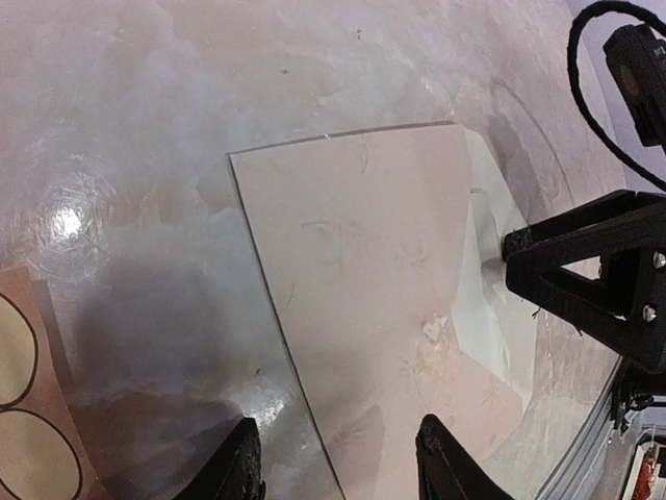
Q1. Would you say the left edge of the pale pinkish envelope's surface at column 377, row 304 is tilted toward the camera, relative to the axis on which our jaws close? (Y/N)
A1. Y

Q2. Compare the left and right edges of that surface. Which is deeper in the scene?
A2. the right edge

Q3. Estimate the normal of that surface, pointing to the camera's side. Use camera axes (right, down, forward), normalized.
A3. [0.55, -0.09, -0.83]

